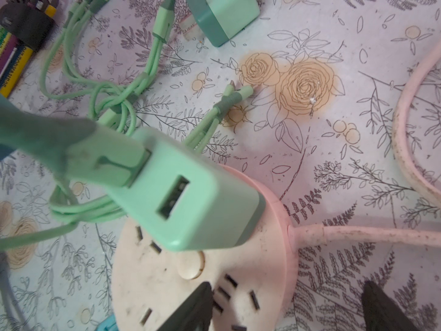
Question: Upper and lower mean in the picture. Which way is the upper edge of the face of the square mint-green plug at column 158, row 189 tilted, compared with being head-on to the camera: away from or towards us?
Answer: away

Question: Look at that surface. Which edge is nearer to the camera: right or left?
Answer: right

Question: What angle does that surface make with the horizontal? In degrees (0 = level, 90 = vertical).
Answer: 6 degrees

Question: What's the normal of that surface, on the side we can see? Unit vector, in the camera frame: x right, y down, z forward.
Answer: x=-0.42, y=-0.24, z=-0.88

